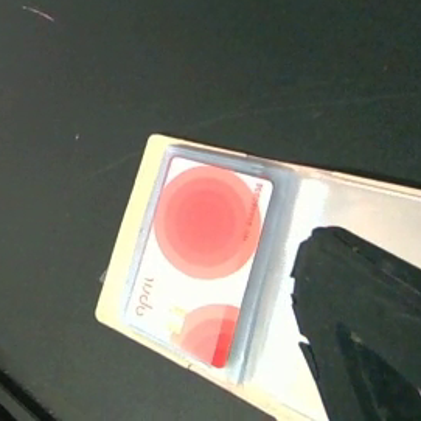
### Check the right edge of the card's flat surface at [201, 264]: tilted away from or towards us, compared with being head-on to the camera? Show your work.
Normal (right, down, forward): x=-0.49, y=-0.17, z=-0.86
Result: Towards us

